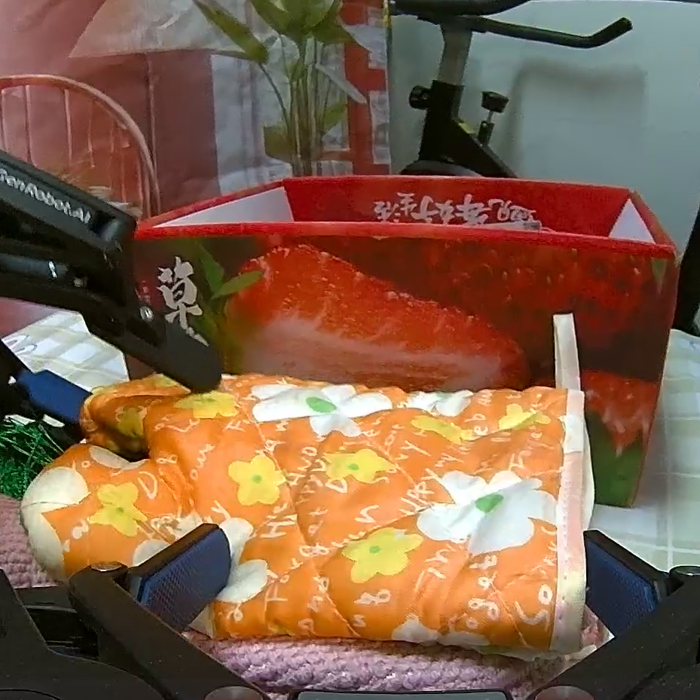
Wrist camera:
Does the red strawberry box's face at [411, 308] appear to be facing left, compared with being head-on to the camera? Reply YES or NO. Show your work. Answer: Normal (right, down, forward): (-0.39, 0.37, -0.84)
Result: YES
